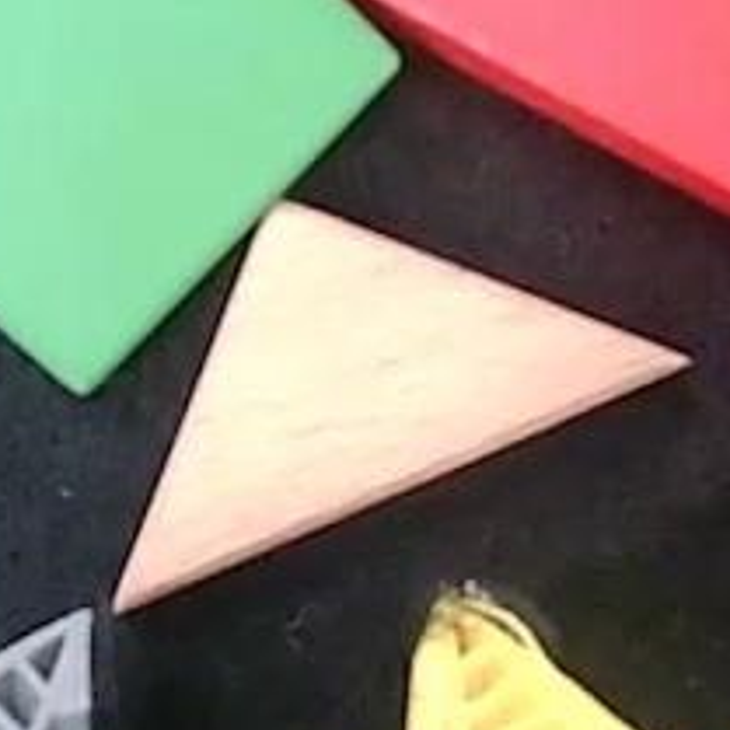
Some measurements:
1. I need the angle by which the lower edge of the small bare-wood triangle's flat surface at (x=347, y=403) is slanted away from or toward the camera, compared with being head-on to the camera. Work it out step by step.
Normal (right, down, forward): [0.11, 0.03, -0.99]
Result: Away by 3 degrees
